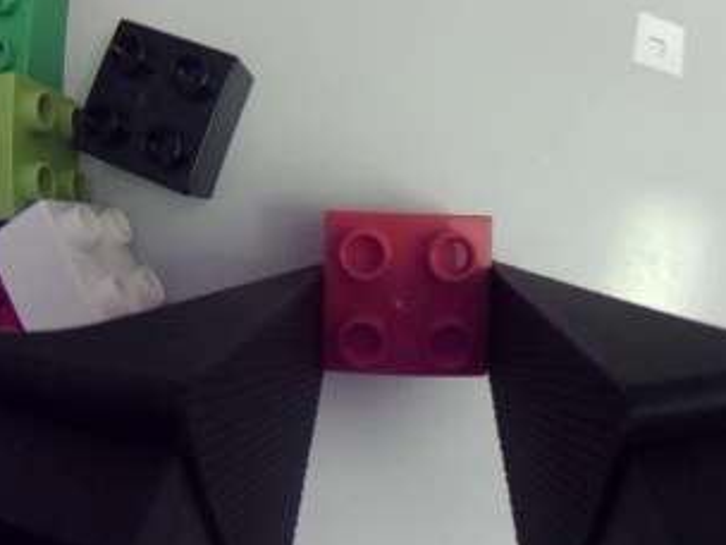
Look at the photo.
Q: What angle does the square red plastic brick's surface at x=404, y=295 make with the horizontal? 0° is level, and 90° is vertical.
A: 5°
